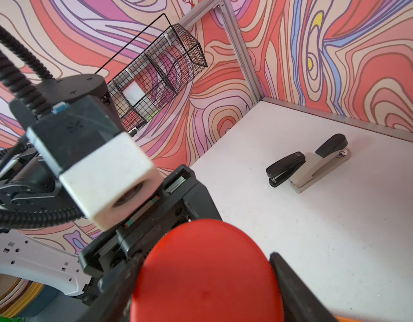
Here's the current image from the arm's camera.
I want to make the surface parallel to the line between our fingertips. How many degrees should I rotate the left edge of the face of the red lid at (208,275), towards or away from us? Turn it away from us by 2°
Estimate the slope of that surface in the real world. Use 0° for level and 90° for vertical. 34°
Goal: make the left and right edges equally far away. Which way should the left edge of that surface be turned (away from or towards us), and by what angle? Turn it away from us by 2°
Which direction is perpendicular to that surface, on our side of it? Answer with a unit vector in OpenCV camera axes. x=0.02, y=-0.57, z=-0.82
